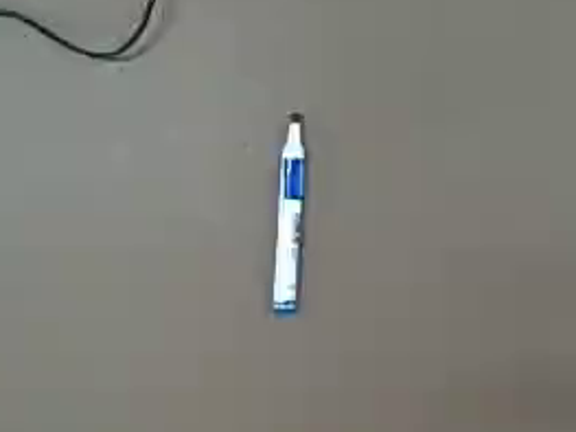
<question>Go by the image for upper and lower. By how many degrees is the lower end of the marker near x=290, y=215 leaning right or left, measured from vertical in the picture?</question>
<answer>left by 3°</answer>
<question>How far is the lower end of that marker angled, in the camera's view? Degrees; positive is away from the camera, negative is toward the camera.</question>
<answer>3</answer>
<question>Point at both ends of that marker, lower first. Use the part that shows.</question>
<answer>x=284, y=313 and x=296, y=114</answer>
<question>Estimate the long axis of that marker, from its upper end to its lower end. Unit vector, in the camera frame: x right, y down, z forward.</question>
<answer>(-0.06, 1.00, 0.05)</answer>
